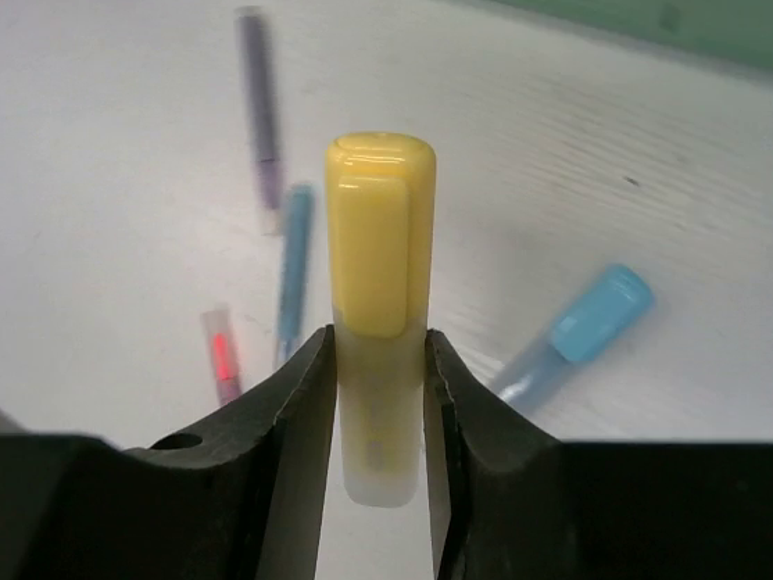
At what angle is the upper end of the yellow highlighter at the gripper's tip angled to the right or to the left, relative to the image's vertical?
1° to the right.
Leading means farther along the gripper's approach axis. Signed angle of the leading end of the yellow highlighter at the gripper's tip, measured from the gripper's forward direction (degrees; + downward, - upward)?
-72
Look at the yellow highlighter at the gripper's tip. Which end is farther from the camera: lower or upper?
The lower end.
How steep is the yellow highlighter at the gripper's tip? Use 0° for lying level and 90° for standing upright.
26°.
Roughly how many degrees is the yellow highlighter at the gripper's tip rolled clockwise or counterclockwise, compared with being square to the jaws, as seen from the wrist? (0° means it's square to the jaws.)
2° clockwise.
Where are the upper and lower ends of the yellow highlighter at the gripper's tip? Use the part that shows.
(x=382, y=132) and (x=376, y=507)
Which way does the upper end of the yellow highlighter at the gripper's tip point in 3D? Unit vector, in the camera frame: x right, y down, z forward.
x=0.02, y=-0.82, z=-0.56
